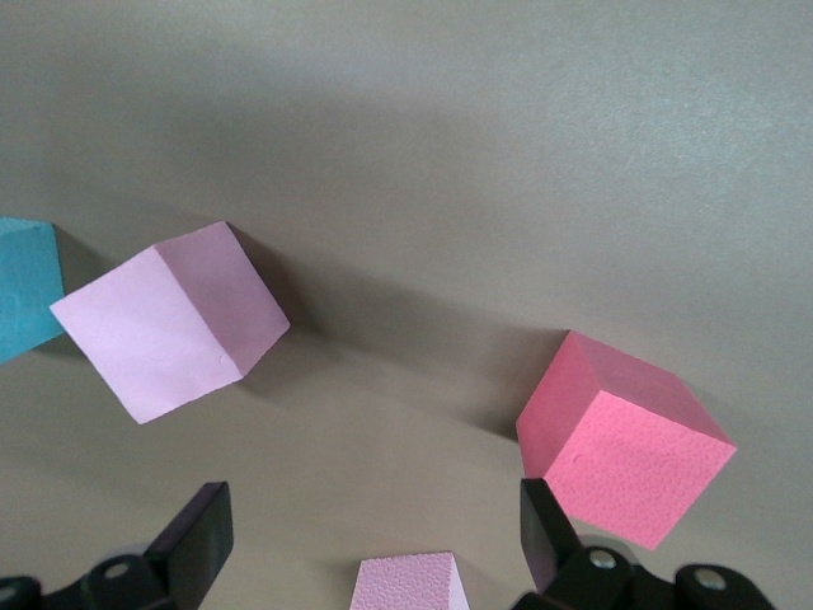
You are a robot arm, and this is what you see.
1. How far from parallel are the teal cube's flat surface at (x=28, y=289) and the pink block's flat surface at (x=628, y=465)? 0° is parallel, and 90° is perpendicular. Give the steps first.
Normal (right, down, forward): x=1.00, y=-0.01, z=-0.01
Other normal: x=-0.13, y=0.33, z=-0.94
Result: 83 degrees.
